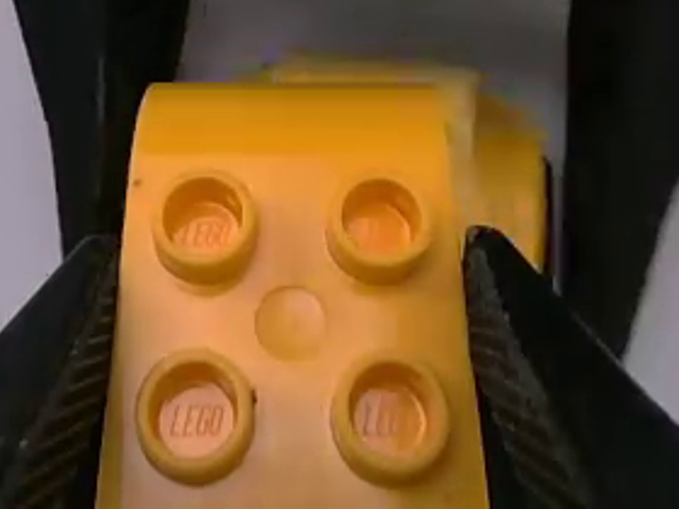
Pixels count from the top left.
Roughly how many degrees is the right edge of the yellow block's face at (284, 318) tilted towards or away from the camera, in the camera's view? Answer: 1 degree away
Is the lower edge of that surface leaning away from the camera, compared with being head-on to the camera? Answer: nope
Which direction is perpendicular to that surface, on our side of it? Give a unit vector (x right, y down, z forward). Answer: x=0.07, y=-0.33, z=-0.94
